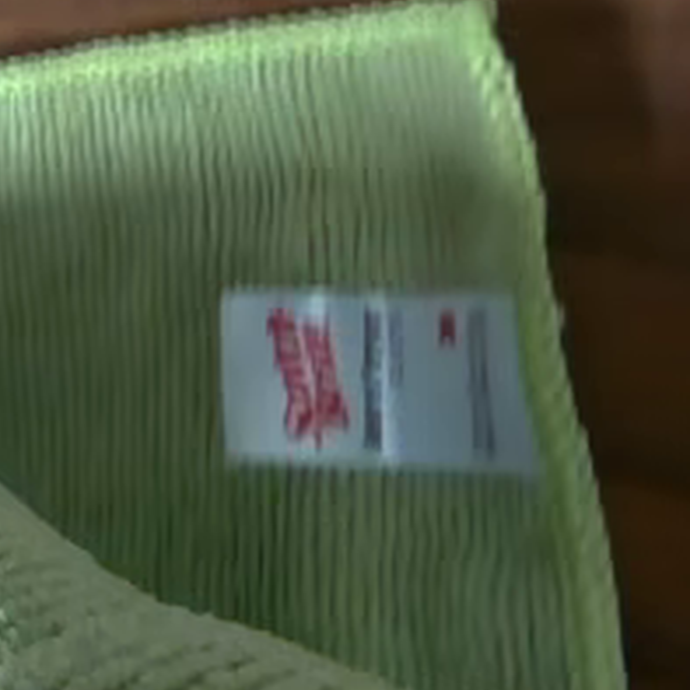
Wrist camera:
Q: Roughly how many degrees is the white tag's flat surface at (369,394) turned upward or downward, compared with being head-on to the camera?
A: up by 5°
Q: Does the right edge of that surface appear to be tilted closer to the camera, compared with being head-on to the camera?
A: yes
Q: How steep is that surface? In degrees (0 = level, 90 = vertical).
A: 5°
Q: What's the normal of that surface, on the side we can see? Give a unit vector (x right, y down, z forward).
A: x=-0.21, y=-0.13, z=-0.97
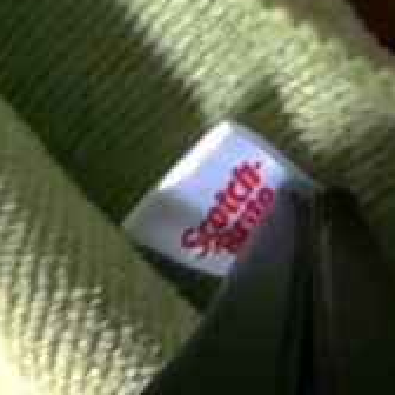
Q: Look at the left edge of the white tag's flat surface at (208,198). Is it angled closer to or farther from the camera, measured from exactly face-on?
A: farther
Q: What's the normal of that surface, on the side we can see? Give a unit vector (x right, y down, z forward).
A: x=-0.36, y=0.48, z=-0.80
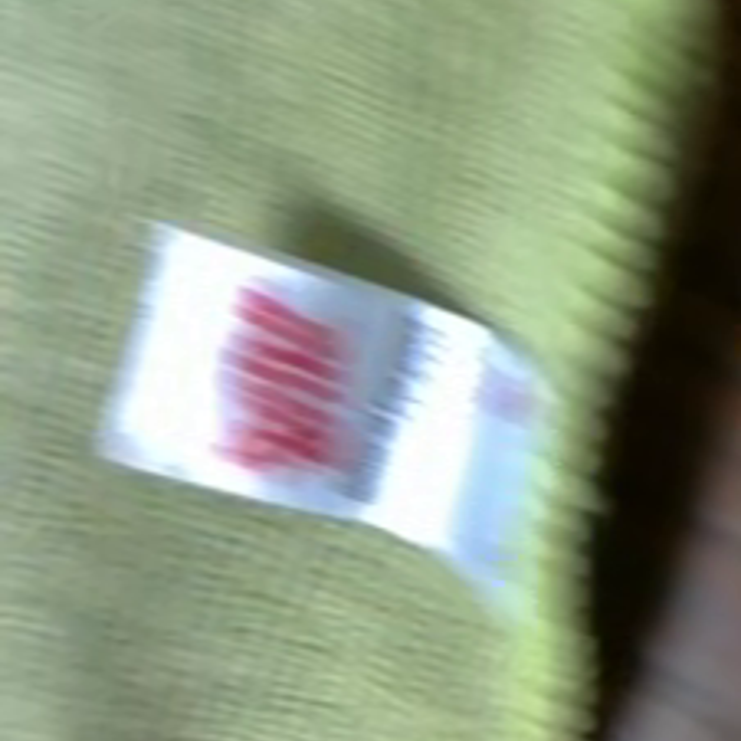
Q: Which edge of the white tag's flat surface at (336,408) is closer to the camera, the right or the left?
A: right
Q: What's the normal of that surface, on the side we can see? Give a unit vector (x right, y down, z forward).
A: x=-0.47, y=0.09, z=-0.88
